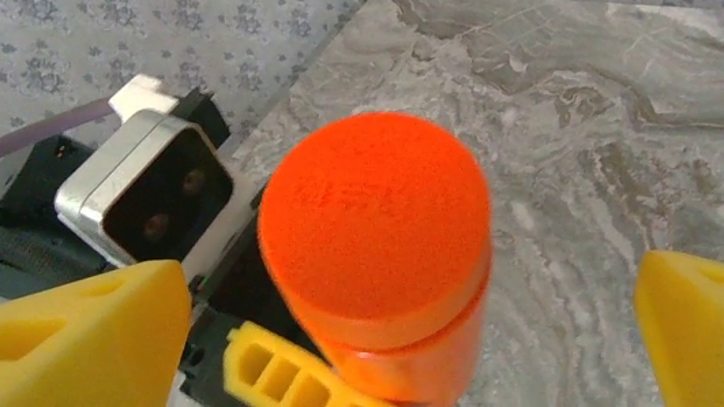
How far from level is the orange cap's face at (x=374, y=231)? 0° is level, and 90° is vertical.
27 degrees
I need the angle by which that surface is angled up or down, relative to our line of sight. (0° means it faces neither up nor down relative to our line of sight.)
25 degrees up
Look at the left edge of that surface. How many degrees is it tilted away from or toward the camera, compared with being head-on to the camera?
6 degrees away from the camera
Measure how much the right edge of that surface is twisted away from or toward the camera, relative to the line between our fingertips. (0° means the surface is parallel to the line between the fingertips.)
2 degrees toward the camera
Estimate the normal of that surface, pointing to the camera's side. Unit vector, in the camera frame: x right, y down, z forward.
[-0.12, -0.47, -0.87]
